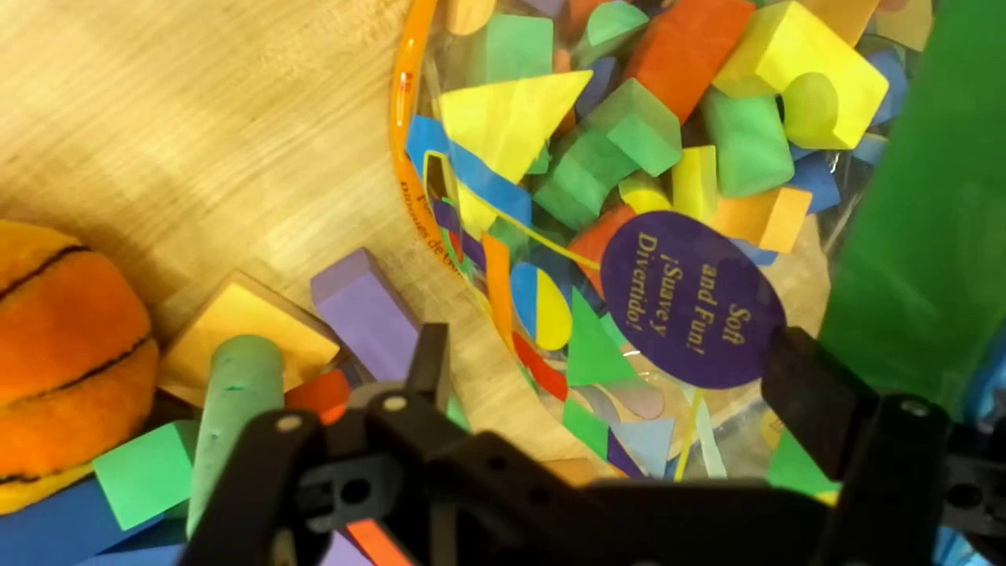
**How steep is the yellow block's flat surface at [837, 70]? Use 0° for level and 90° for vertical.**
9°.

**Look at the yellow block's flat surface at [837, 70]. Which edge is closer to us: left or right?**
Left.

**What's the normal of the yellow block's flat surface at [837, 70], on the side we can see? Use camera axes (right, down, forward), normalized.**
x=0.24, y=0.30, z=-0.92

